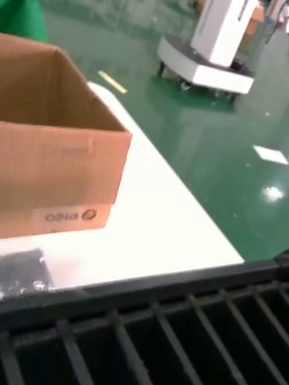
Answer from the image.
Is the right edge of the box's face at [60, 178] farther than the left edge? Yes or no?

Yes

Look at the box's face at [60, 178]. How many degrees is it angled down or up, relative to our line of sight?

39° down

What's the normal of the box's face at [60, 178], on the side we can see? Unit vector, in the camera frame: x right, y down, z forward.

(0.42, 0.62, -0.66)

